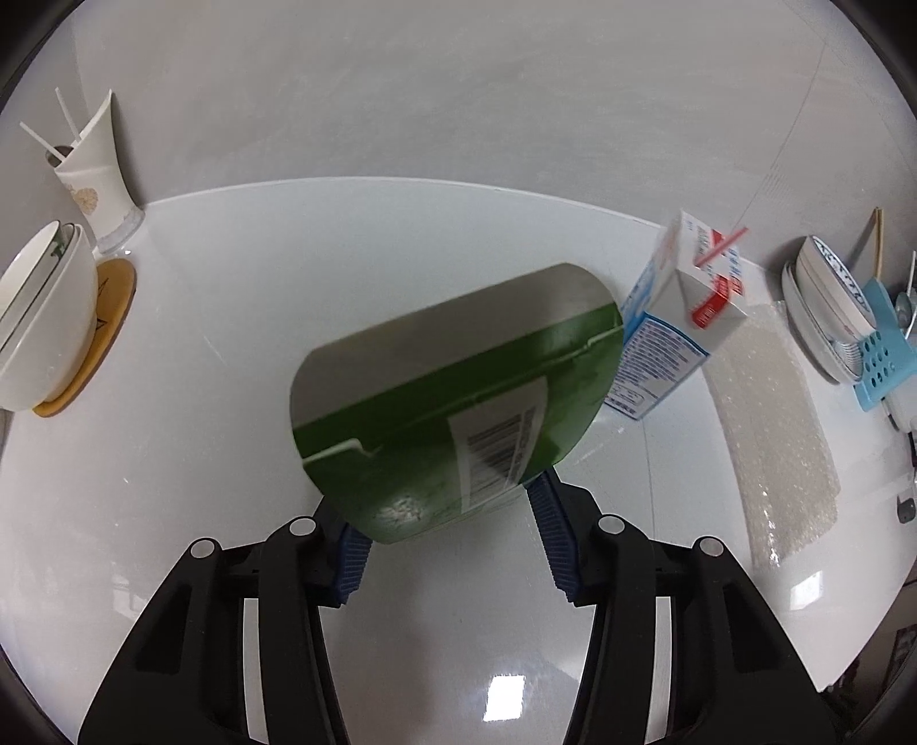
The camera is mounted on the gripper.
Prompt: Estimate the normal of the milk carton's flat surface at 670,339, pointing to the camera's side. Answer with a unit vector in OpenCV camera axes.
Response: x=-0.50, y=0.72, z=-0.49

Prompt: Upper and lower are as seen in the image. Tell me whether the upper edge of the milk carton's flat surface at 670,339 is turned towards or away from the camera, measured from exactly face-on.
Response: towards

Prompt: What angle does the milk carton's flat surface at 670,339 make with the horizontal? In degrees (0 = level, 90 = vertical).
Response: 89°

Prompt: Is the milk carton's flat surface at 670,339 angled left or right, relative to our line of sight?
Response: left

